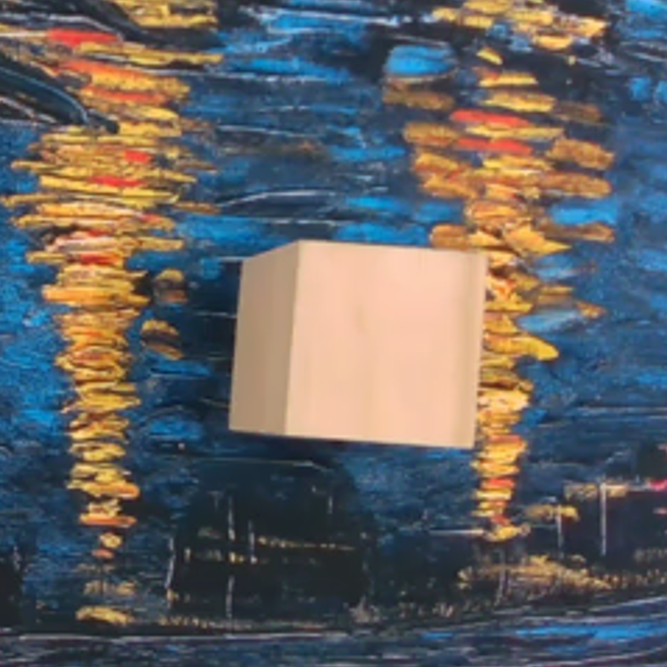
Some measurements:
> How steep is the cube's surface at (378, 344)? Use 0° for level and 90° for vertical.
2°
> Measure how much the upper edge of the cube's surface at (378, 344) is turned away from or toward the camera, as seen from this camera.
3° away from the camera
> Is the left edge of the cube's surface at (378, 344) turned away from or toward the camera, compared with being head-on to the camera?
Toward the camera
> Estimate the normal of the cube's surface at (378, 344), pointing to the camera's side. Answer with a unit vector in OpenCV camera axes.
x=0.35, y=-0.05, z=-0.94
